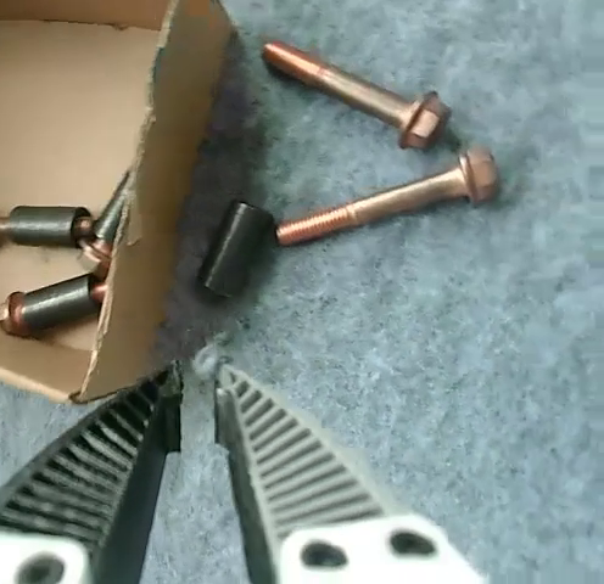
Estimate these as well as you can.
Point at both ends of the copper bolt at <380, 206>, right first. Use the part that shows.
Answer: <496, 169> and <277, 238>
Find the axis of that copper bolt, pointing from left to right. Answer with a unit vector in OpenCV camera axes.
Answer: (0.92, -0.25, -0.29)
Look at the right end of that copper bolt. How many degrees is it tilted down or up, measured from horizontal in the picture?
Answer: up by 18 deg
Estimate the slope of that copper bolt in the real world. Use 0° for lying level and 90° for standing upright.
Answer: 4 deg
